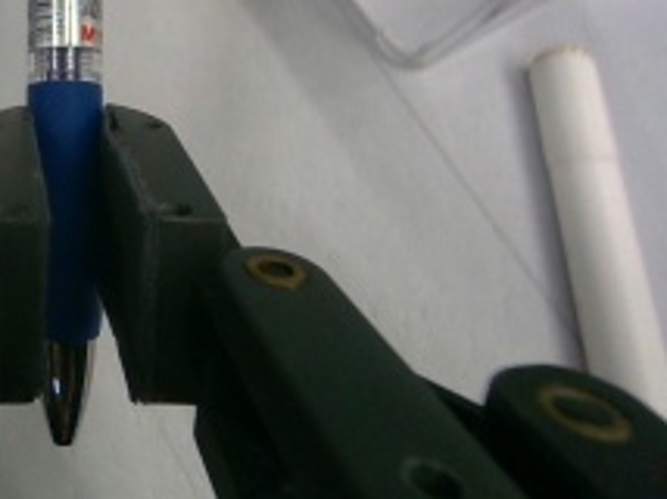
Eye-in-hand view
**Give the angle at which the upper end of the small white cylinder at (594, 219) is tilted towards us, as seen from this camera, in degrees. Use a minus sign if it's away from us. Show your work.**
Ends: upper (560, 47); lower (635, 410)
Axis, lower to upper (right, down, forward): x=-0.04, y=-0.99, z=0.14
Result: -10

